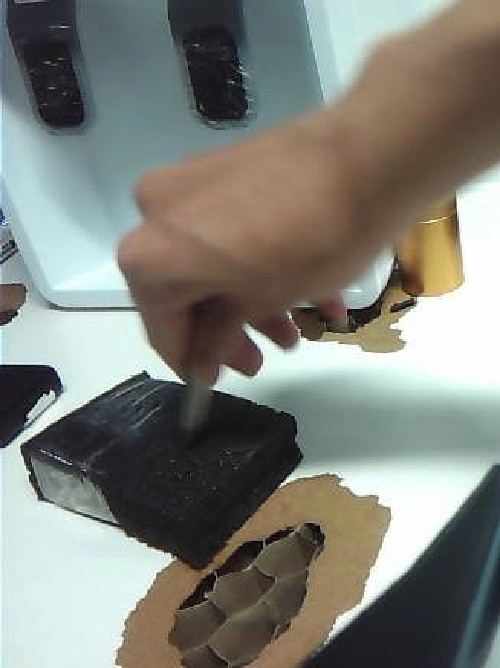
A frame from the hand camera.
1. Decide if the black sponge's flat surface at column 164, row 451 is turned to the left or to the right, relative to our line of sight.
Left
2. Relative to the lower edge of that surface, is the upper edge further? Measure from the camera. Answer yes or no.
Yes
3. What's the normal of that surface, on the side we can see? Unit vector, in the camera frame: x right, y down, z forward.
(-0.23, -0.82, -0.53)
